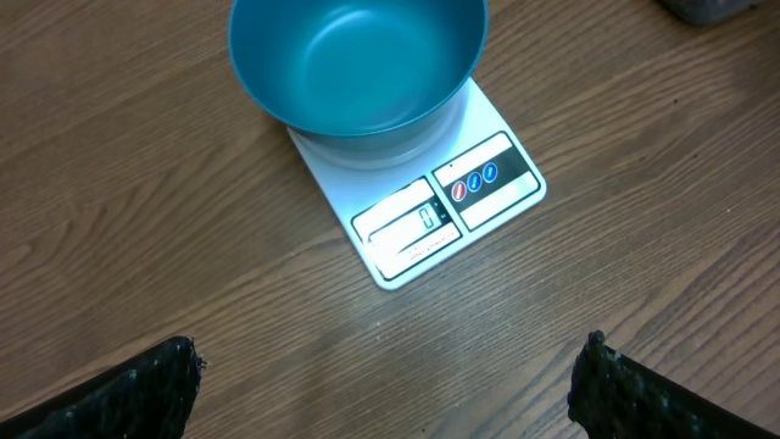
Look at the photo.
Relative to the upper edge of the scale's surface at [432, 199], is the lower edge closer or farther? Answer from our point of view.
closer
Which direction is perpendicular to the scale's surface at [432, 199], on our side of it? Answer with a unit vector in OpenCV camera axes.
(-0.01, -0.16, -0.99)
